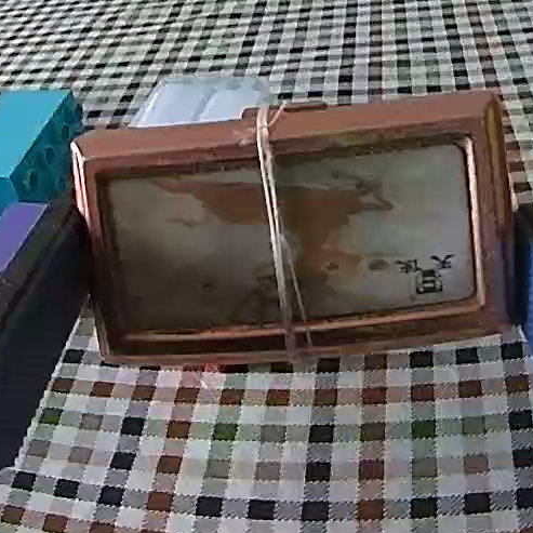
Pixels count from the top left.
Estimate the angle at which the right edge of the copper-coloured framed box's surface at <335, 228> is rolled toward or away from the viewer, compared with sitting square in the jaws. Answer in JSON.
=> {"direction": "toward", "degrees": 5}
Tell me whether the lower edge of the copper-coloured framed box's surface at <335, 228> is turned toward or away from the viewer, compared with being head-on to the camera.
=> away
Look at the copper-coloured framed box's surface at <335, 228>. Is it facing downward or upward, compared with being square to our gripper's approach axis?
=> up
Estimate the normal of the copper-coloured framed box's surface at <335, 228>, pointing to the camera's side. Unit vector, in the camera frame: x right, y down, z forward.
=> x=-0.12, y=0.27, z=-0.96
